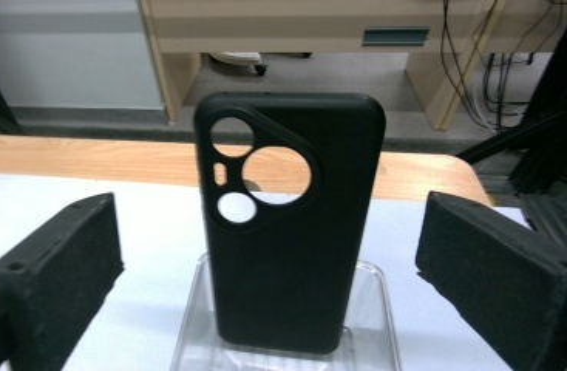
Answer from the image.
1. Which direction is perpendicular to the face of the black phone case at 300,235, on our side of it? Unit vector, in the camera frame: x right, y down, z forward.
[-0.01, 0.53, -0.85]
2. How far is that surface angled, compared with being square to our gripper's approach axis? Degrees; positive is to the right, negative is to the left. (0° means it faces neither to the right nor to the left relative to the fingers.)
-8
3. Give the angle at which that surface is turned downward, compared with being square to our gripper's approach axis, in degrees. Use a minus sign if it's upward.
15
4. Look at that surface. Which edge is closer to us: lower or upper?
the upper edge
